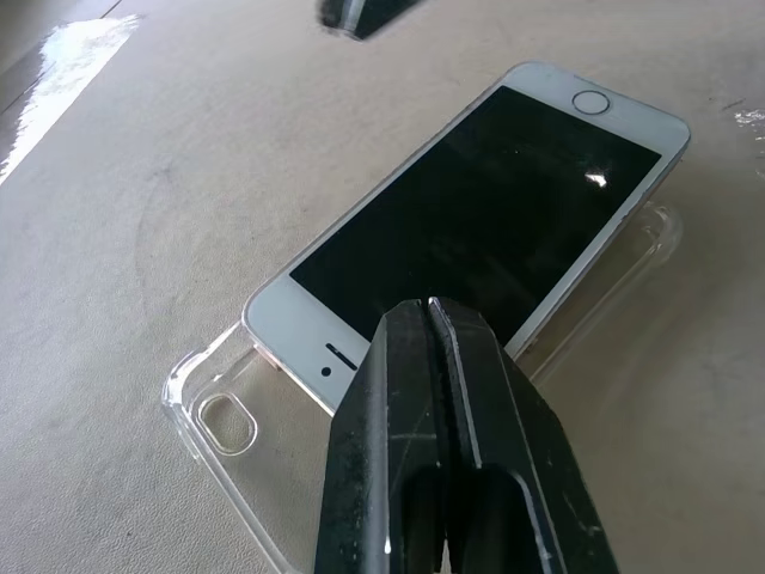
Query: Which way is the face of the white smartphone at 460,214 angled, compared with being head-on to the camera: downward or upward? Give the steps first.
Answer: Normal (right, down, forward): [-0.13, -0.53, -0.84]
Result: Up.
